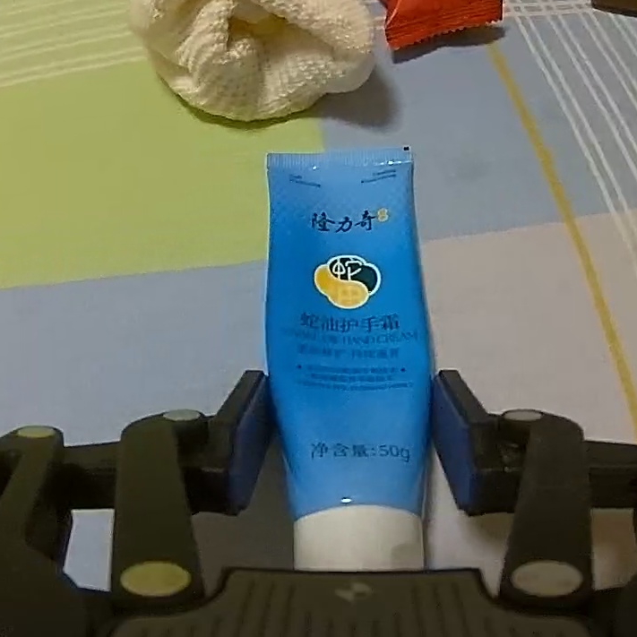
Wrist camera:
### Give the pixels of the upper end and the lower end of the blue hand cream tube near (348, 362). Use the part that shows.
(331, 148) and (365, 574)

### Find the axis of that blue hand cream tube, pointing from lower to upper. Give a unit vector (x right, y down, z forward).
(-0.05, -0.90, 0.44)

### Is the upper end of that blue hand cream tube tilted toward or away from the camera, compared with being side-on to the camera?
away

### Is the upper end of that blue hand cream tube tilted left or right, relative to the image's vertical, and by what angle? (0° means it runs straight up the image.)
5 deg left

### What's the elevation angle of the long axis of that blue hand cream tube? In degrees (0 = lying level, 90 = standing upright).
1 deg

